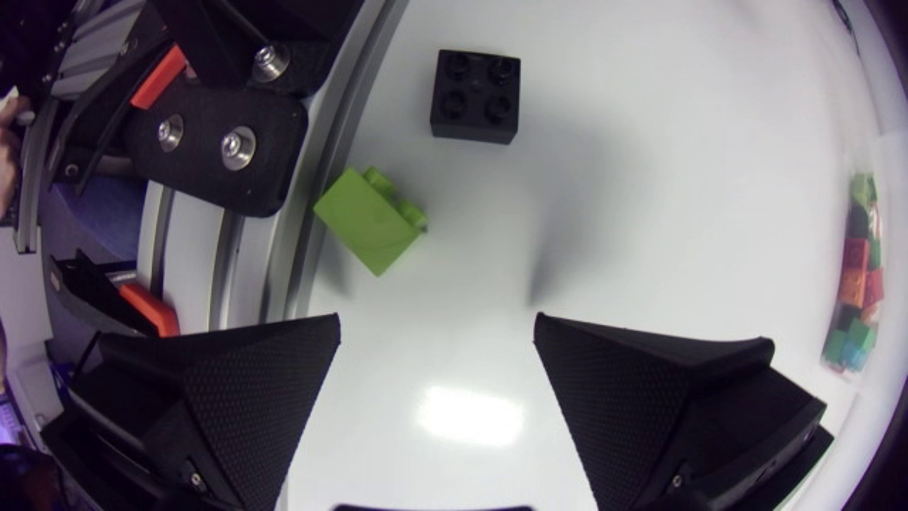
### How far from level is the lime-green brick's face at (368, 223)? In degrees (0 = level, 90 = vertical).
0 degrees

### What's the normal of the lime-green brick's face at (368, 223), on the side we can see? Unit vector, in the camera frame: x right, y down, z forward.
[0.00, 0.08, -1.00]

